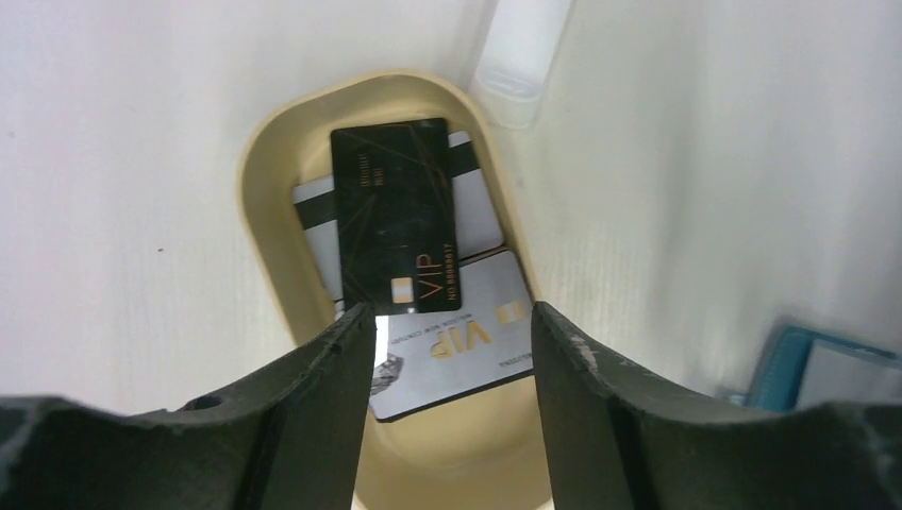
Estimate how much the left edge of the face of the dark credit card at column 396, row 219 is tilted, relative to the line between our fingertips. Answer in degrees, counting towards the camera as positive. -1
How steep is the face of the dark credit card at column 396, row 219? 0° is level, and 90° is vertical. 6°
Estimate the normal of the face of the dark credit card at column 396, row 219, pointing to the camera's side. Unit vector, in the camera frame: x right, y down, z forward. x=-0.03, y=0.02, z=-1.00
